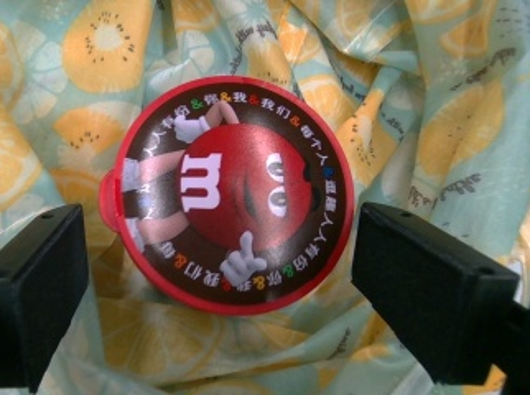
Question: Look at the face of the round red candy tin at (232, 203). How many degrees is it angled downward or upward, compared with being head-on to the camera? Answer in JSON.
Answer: {"direction": "up", "degrees": 8}

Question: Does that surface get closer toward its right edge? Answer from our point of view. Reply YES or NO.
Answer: NO

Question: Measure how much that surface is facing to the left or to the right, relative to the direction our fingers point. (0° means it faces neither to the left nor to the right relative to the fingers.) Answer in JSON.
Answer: {"direction": "right", "degrees": 4}

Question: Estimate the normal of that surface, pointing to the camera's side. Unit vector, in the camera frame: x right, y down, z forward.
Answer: (0.28, -0.15, -0.95)

